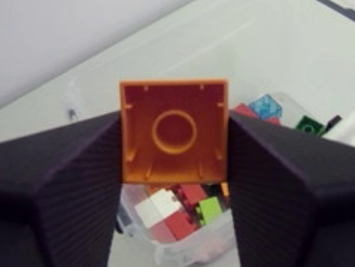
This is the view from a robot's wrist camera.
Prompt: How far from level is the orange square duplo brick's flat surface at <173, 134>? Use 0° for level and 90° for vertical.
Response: 47 degrees

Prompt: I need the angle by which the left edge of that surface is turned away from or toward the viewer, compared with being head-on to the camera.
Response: 1 degree away

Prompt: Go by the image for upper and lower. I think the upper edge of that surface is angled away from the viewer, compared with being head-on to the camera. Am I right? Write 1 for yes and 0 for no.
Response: 0

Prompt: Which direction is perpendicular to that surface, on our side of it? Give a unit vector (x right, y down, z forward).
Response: x=-0.01, y=0.21, z=-0.98

